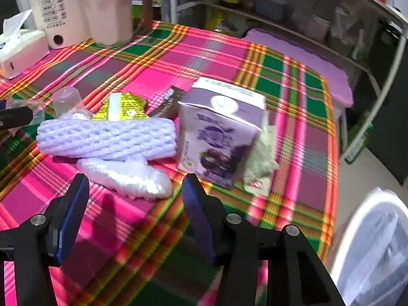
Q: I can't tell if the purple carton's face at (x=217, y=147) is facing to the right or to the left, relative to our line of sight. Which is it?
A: To the left.
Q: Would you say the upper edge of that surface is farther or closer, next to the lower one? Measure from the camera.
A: Closer.
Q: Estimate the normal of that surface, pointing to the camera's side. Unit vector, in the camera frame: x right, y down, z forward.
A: (-0.40, 0.69, -0.61)
